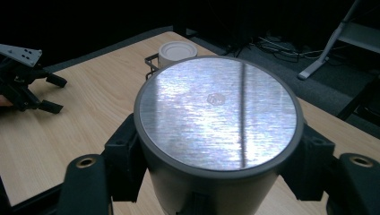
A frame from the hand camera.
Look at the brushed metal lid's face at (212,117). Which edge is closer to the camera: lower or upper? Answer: Lower.
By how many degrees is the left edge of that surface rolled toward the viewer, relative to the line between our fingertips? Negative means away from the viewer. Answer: 1
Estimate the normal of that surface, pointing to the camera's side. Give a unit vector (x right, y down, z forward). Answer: [0.02, -0.67, -0.74]
